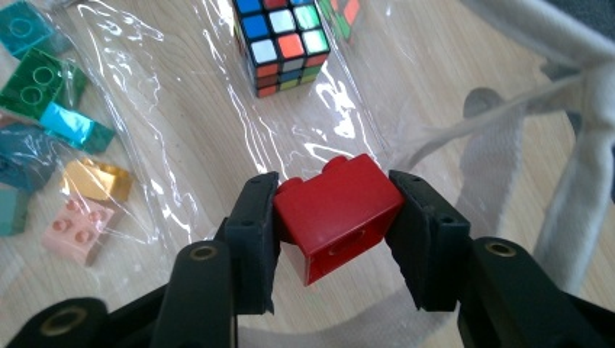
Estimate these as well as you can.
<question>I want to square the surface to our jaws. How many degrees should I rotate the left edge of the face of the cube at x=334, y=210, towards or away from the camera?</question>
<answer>Turn it 2° away from the camera.</answer>
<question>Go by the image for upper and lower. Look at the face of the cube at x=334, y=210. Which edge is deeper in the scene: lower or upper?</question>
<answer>Upper.</answer>
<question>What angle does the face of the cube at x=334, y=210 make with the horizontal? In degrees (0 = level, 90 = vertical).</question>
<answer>27°.</answer>
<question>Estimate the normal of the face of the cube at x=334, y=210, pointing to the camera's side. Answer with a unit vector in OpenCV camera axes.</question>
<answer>(0.04, -0.53, -0.85)</answer>
